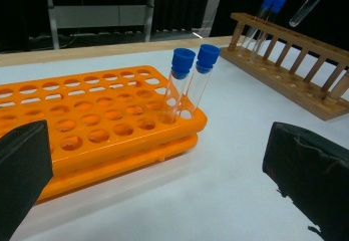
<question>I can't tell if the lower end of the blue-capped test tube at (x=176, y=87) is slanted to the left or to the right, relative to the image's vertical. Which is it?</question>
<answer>To the left</answer>
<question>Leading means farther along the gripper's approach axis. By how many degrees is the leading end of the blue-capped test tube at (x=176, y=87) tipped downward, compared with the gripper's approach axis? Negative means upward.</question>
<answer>62</answer>
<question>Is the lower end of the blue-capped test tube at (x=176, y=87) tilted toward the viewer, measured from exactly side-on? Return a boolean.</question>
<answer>False</answer>
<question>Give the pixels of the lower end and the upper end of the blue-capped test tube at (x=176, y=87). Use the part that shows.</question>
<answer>(x=166, y=123) and (x=186, y=48)</answer>
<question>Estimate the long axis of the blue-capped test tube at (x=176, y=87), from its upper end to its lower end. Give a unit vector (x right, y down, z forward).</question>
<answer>[-0.21, 0.69, 0.69]</answer>
